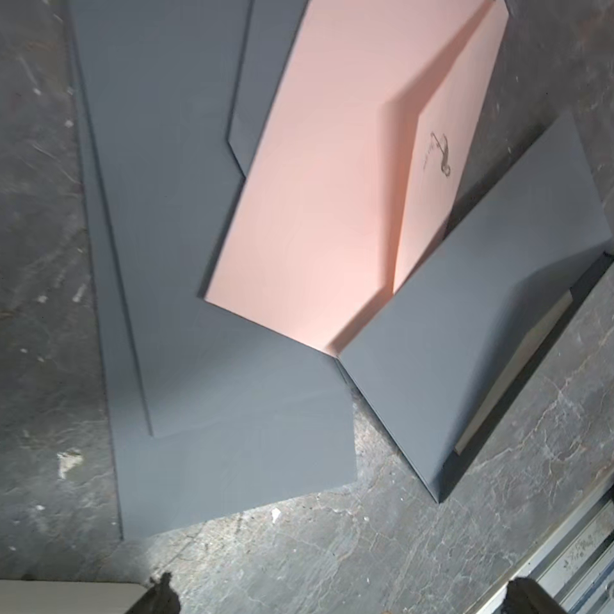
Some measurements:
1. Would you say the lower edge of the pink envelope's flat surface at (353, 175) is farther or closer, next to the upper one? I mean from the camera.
closer
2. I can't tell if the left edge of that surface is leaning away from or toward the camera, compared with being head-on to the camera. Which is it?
toward
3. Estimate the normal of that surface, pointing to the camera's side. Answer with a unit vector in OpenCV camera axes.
[0.37, -0.09, -0.92]
